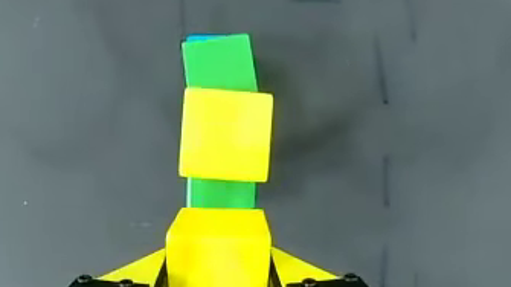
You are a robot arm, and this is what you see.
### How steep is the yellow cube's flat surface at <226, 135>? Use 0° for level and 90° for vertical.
1 degree

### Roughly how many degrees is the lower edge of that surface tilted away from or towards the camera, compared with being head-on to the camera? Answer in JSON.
{"direction": "away", "degrees": 1}

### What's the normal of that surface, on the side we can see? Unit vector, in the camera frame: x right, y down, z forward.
x=0.08, y=0.04, z=-1.00

